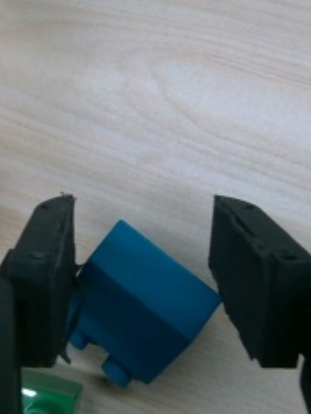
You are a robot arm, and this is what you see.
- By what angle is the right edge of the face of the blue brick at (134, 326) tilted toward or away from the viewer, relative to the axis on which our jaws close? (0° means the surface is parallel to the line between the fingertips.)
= 21 deg toward the viewer
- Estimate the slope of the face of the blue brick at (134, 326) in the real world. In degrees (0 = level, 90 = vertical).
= 28 deg
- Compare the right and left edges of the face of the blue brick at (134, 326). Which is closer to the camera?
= the right edge
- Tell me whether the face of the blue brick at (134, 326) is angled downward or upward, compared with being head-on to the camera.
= downward
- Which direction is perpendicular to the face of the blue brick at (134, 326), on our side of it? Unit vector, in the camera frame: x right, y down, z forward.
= x=-0.24, y=0.12, z=-0.96
